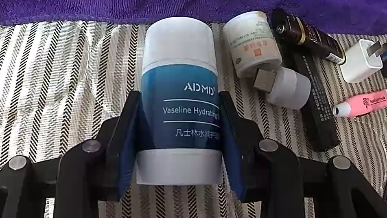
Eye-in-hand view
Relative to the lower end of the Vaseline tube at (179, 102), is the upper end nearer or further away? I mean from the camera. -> Further away
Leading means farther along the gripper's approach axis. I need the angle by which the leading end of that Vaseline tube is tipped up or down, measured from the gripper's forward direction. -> Up by 41 deg
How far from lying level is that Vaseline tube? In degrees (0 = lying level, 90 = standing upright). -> 3 deg
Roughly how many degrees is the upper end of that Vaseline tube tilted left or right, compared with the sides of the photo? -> Left by 2 deg
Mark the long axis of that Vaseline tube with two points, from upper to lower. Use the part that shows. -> (176, 17) and (182, 186)
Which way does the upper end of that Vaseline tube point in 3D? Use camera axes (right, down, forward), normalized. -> [-0.05, -0.95, 0.29]
